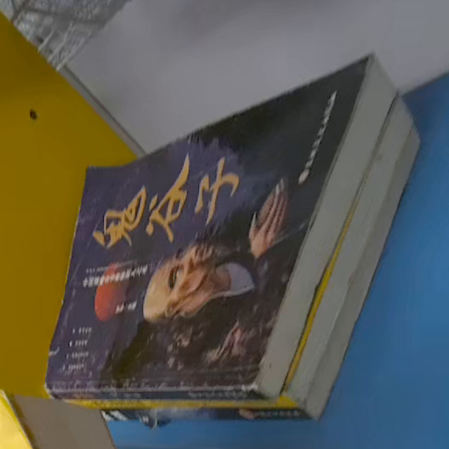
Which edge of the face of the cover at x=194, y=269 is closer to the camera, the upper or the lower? the lower edge
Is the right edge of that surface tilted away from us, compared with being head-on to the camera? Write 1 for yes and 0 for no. 0
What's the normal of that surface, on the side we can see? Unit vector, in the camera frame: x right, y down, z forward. [-0.68, -0.54, -0.49]
